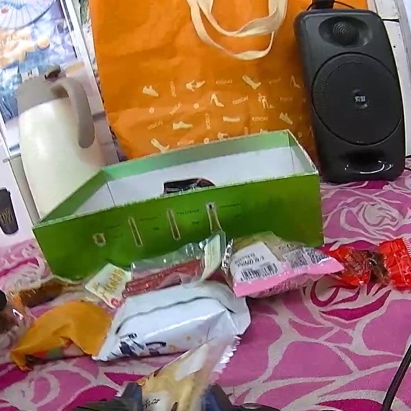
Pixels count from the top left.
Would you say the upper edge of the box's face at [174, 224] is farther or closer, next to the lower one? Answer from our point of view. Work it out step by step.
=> Normal (right, down, forward): (-0.11, 0.36, -0.93)
Result: Closer.
